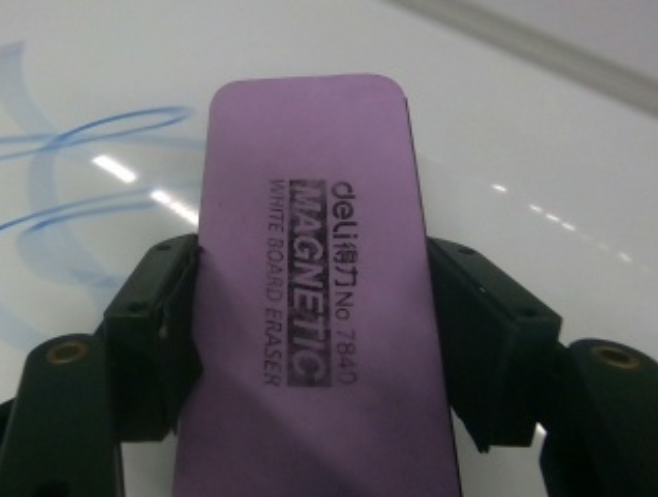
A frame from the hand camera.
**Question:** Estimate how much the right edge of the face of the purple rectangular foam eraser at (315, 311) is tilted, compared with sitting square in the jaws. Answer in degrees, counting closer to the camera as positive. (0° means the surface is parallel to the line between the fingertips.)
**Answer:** 6

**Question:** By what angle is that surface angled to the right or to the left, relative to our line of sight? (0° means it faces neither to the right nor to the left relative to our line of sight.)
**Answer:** 1° right

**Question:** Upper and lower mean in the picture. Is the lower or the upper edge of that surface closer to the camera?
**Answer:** lower

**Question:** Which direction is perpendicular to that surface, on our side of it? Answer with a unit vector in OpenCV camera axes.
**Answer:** [0.04, -0.34, -0.94]

